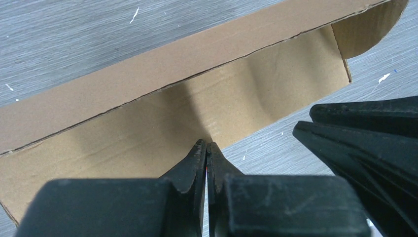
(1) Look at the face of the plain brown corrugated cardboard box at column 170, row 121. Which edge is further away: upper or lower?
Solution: lower
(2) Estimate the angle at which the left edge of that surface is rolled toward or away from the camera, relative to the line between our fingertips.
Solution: toward by 13 degrees
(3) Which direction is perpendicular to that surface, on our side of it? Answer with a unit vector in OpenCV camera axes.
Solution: x=0.22, y=0.14, z=-0.97
